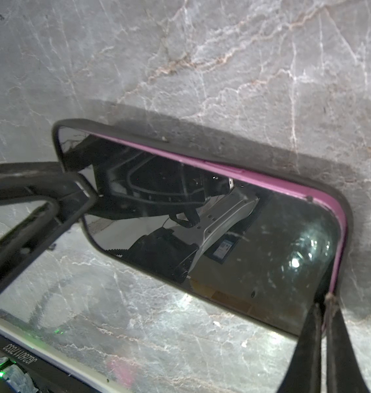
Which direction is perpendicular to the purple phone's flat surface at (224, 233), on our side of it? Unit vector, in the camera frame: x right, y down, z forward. [-0.70, 0.30, -0.65]
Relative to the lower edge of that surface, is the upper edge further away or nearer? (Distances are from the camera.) nearer
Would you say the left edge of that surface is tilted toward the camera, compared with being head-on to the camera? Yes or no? no
